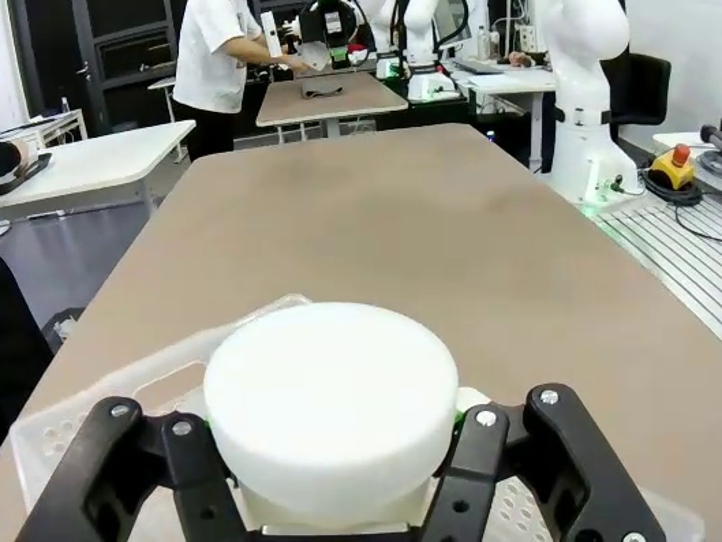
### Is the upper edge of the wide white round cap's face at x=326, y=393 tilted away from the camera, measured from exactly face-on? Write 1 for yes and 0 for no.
1

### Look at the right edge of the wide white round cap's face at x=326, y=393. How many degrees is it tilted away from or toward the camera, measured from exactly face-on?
Toward by 7 deg

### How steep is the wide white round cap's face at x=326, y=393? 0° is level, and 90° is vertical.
5 deg

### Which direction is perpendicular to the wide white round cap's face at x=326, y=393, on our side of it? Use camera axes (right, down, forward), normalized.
[-0.05, -0.83, -0.55]

